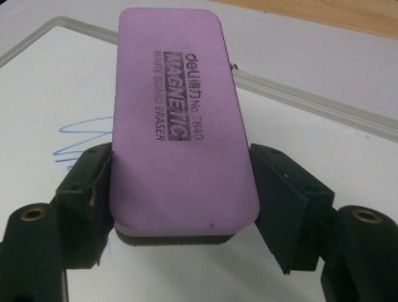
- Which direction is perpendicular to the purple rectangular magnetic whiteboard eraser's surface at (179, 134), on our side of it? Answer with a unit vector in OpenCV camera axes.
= x=0.18, y=-0.46, z=-0.87
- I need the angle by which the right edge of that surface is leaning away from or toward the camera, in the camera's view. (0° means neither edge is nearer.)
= away from the camera by 8 deg
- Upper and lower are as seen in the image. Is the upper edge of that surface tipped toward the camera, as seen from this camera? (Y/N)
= N
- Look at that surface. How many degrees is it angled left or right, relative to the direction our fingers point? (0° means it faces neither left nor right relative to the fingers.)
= right by 2 deg
